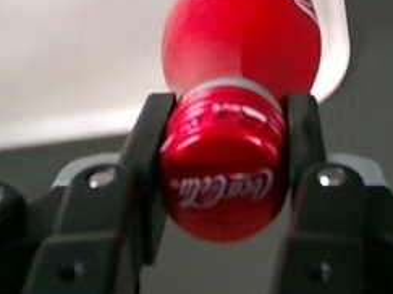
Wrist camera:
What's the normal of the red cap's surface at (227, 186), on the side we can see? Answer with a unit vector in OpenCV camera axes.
(-0.05, 0.48, -0.87)

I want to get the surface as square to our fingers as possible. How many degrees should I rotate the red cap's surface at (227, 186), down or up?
Turn it 1 degree up.

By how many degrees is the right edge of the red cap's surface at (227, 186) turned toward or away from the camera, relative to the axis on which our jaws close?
3 degrees away.

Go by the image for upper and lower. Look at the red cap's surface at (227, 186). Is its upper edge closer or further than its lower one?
Closer.

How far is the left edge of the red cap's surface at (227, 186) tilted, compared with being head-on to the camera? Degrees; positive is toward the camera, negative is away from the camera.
0

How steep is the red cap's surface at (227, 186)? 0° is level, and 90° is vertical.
2 degrees.

